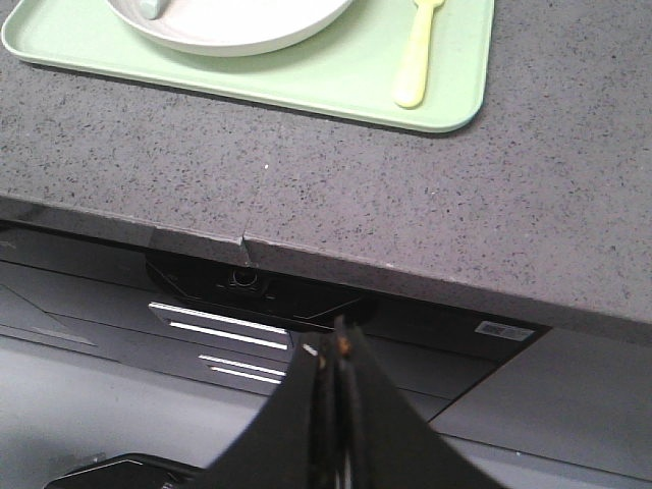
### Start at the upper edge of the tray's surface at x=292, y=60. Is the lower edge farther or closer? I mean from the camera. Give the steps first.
Normal (right, down, forward): (-0.01, -0.44, -0.90)
Result: Closer

